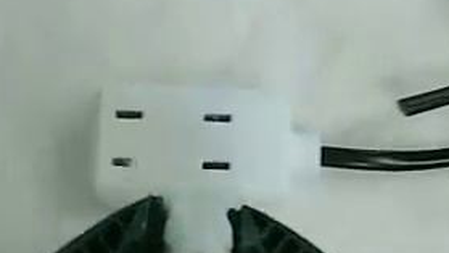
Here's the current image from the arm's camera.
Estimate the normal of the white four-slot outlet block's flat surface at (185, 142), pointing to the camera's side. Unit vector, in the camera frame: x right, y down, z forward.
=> x=-0.01, y=-0.29, z=-0.96
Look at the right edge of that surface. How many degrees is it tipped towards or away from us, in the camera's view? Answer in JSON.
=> {"direction": "towards", "degrees": 3}
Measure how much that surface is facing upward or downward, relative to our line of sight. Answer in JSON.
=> {"direction": "up", "degrees": 16}
